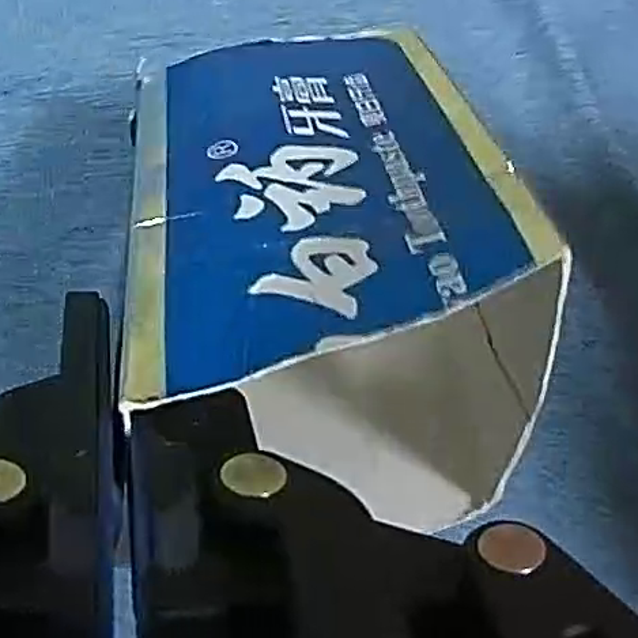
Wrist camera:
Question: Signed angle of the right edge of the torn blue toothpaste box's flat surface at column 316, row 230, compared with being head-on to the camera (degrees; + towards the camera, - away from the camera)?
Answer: 2

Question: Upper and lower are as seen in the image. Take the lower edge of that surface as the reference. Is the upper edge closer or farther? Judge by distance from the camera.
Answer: Farther

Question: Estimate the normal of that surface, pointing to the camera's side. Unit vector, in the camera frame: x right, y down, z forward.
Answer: [-0.01, -0.71, -0.70]

